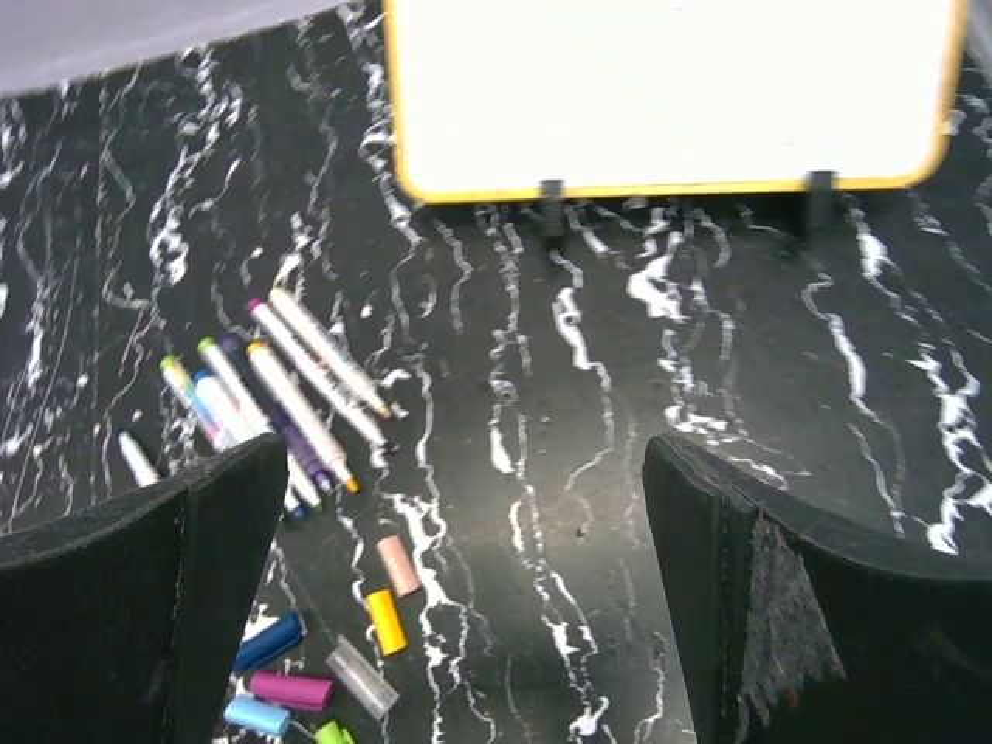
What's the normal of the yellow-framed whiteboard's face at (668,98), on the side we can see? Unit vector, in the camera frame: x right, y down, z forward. x=-0.14, y=0.24, z=-0.96
